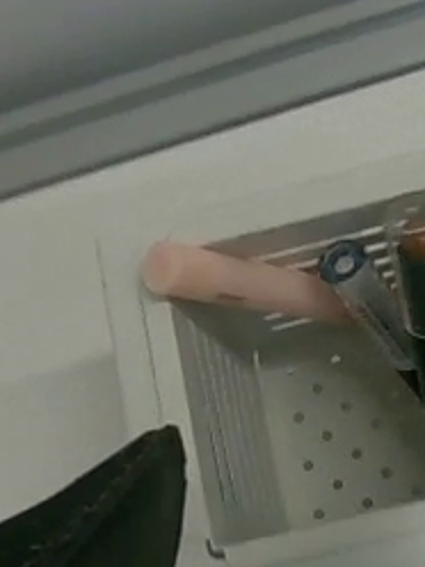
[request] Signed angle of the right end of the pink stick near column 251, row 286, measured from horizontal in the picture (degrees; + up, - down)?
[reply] -11
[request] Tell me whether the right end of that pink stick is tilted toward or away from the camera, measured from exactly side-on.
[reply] away
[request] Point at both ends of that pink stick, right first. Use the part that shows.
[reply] column 358, row 308 and column 140, row 265
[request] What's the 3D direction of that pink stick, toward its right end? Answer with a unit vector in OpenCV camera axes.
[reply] (0.77, 0.15, 0.62)
